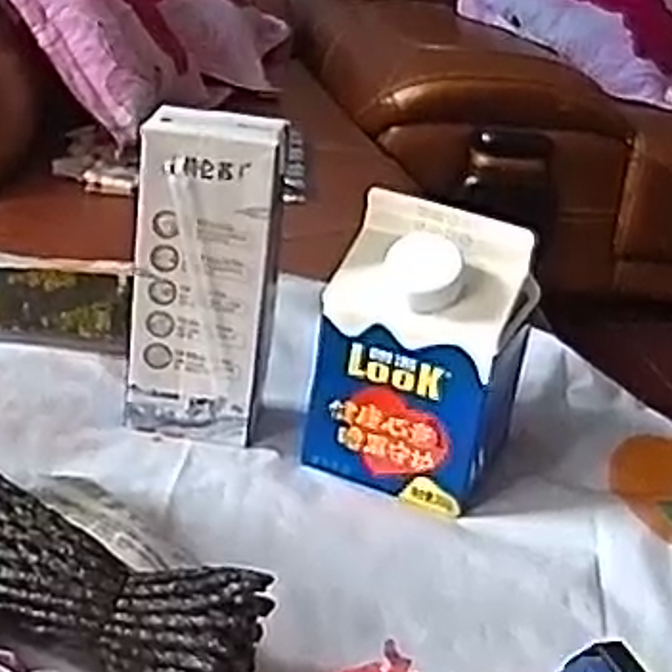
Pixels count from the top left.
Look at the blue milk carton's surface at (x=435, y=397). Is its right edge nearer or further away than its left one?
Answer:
nearer
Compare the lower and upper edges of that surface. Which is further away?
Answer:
the lower edge
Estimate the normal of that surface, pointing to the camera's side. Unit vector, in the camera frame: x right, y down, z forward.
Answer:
[-0.37, 0.32, -0.87]
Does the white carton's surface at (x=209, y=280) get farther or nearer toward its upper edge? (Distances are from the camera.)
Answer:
nearer
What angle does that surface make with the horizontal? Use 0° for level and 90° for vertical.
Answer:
90 degrees
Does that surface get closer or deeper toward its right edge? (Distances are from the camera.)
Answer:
closer
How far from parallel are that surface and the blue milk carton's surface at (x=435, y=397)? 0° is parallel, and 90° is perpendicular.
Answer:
17 degrees
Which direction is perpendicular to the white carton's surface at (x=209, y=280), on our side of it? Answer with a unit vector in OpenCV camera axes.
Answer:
[-0.09, 0.38, -0.92]
